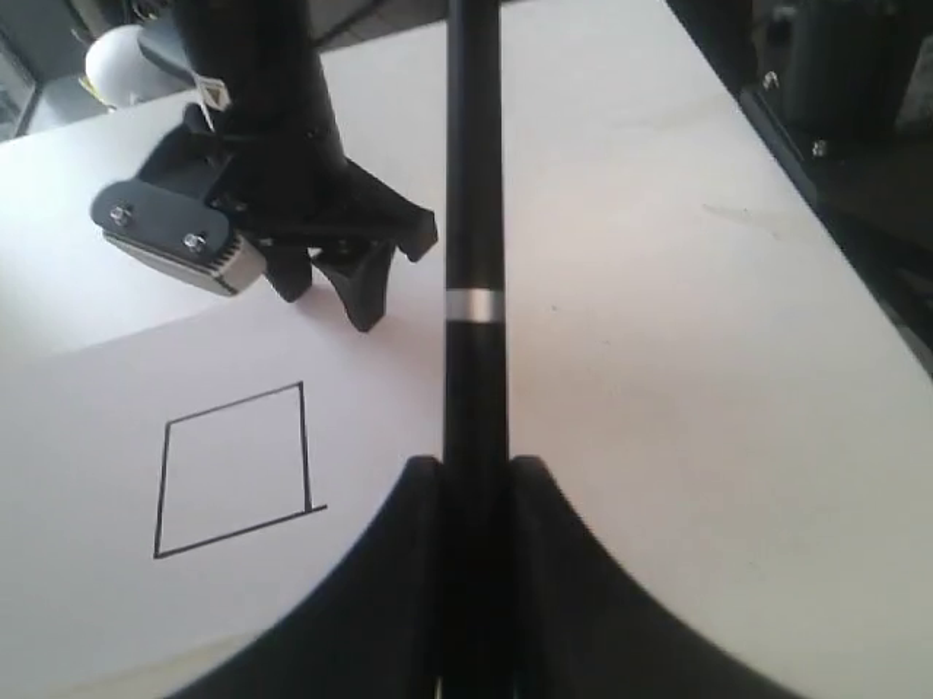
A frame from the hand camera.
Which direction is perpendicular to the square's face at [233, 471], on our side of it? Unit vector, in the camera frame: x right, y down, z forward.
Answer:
(-0.27, -0.57, -0.78)
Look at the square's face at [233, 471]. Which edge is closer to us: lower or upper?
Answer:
lower
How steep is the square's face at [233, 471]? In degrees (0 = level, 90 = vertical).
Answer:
1°
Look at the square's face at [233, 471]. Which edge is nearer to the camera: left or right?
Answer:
right
